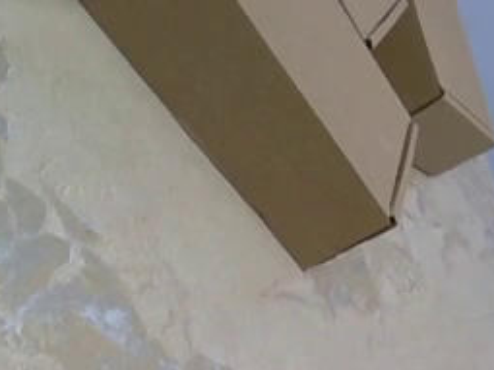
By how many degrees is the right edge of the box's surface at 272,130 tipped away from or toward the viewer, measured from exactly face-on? 10 degrees toward
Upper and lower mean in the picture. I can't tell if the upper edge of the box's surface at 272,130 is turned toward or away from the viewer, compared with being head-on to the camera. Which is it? toward
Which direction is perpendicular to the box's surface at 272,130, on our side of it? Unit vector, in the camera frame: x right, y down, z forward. x=-0.18, y=0.49, z=-0.85
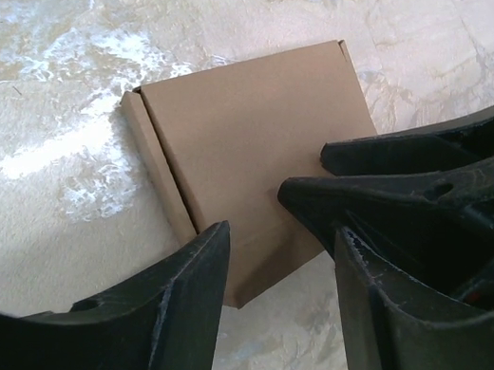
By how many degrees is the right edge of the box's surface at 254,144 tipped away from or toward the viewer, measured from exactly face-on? 27 degrees away
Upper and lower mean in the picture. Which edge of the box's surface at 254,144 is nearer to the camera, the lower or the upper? lower
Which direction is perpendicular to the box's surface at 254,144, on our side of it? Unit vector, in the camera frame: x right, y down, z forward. x=0.42, y=-0.15, z=-0.90
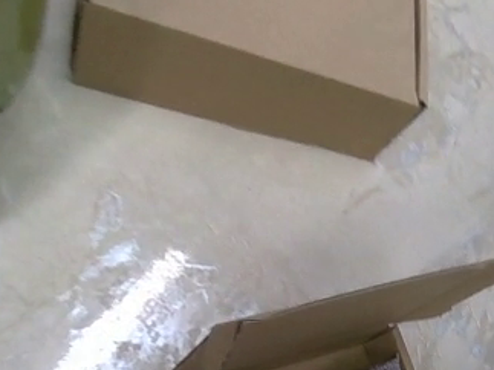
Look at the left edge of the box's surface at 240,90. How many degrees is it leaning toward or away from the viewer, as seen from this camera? 1 degree away
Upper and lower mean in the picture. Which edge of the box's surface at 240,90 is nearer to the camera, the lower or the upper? upper
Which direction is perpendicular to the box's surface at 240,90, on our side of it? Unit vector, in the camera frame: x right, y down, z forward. x=-0.01, y=0.81, z=-0.59
